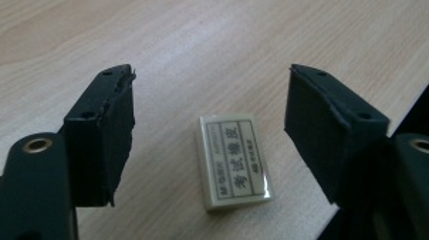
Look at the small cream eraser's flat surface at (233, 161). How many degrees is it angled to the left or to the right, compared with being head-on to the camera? to the right by 15 degrees
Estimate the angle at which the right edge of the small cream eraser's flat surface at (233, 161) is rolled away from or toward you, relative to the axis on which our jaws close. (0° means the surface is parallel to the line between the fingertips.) away from me by 6 degrees
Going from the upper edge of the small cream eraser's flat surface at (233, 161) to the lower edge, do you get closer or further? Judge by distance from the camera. closer
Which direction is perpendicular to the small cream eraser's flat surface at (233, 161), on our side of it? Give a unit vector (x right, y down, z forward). [0.19, -0.34, -0.92]
